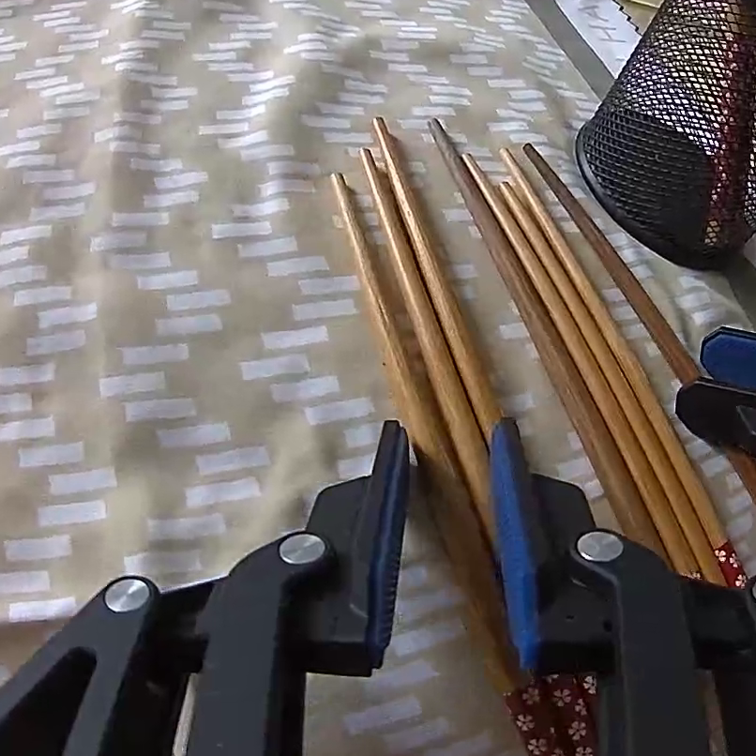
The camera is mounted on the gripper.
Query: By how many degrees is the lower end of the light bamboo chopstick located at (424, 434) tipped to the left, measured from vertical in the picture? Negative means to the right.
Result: -20
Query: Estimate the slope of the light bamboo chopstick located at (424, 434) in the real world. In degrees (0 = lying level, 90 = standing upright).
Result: 1°
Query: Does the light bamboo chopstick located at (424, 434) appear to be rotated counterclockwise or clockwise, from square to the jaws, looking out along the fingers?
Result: Counterclockwise
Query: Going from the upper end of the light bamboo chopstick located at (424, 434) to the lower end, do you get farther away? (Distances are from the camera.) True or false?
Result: False
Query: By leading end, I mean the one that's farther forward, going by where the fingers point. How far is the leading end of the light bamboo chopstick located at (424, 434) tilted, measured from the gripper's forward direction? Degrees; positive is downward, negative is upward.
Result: -45
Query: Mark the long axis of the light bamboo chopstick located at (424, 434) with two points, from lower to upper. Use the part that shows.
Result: (521, 687) and (336, 174)
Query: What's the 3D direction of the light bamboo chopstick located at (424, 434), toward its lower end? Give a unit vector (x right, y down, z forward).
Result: [0.29, 0.88, -0.37]
